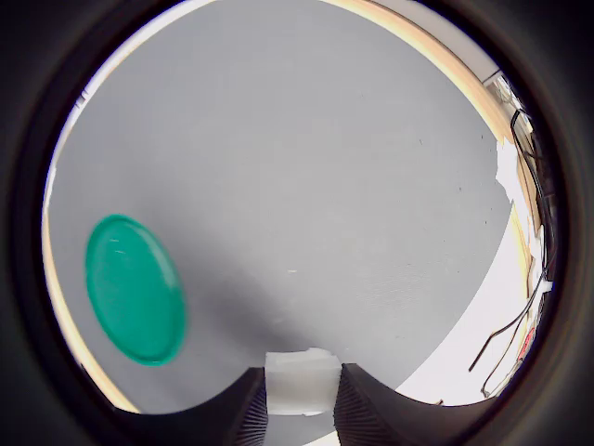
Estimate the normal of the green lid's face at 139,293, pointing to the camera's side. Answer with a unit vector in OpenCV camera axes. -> (0.03, -0.08, -1.00)
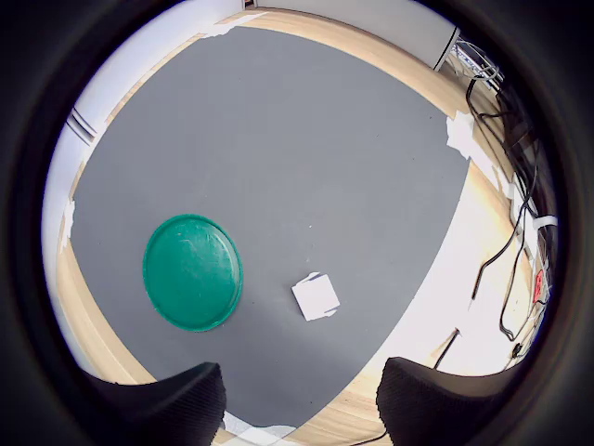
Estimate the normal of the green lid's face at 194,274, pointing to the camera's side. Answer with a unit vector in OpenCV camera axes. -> (-0.02, -0.19, -0.98)
